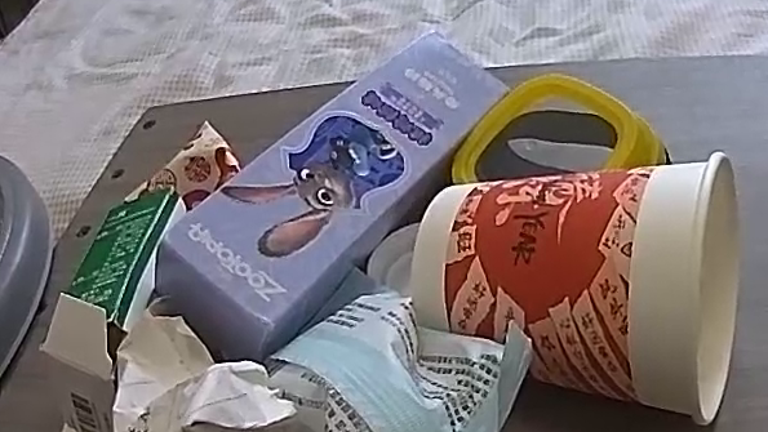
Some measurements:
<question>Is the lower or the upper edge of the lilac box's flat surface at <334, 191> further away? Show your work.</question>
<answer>Normal (right, down, forward): x=0.26, y=-0.61, z=-0.75
Result: the upper edge</answer>
